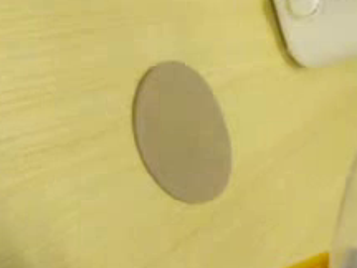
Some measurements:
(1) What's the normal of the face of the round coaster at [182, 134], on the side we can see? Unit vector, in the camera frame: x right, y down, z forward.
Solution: [0.77, -0.16, -0.62]
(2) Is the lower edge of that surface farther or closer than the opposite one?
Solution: Closer
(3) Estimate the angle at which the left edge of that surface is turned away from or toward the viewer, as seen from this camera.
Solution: Toward by 51 deg
